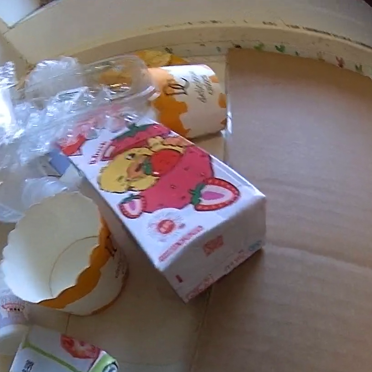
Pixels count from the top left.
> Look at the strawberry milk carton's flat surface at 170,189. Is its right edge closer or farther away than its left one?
Closer.
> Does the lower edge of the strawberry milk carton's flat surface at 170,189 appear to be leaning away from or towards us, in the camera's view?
Towards us.
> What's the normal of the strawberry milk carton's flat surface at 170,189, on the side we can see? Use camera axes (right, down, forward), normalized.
[-0.25, -0.65, -0.71]
